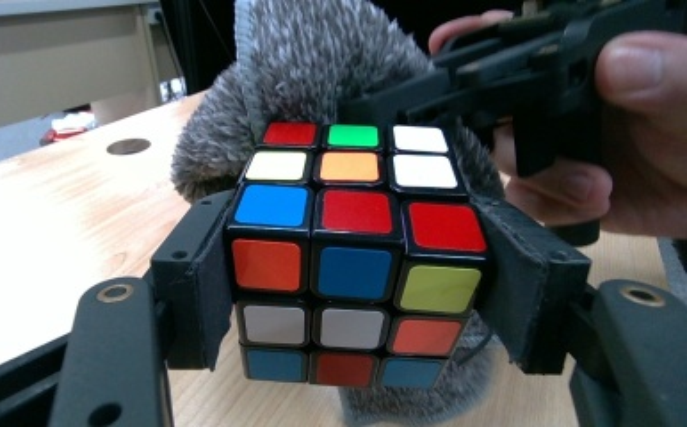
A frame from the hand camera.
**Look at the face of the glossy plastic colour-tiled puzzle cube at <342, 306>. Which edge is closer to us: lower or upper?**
upper

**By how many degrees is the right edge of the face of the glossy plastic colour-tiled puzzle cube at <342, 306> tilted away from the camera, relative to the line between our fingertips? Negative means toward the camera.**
-5

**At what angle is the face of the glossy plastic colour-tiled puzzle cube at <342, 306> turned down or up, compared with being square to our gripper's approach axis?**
down by 14 degrees

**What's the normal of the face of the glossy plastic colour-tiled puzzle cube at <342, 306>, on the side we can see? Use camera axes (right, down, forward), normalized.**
(-0.01, 0.52, -0.86)

